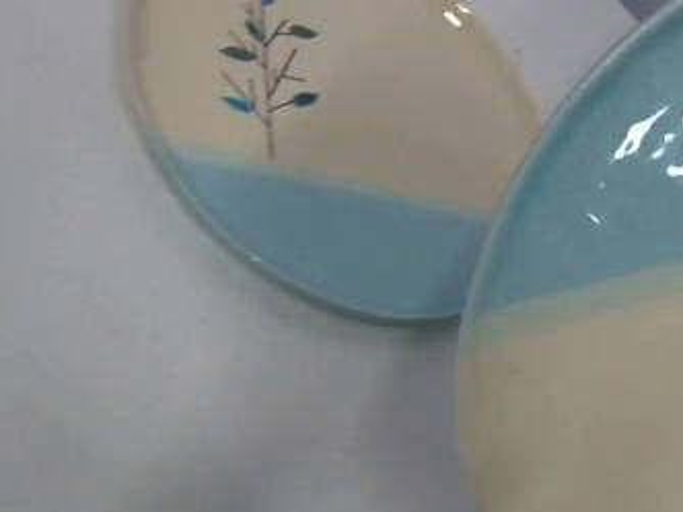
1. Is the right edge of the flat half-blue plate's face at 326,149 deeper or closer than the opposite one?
deeper
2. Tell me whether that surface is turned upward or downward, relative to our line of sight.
up
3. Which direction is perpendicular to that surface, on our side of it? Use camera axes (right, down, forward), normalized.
[0.38, -0.48, -0.79]
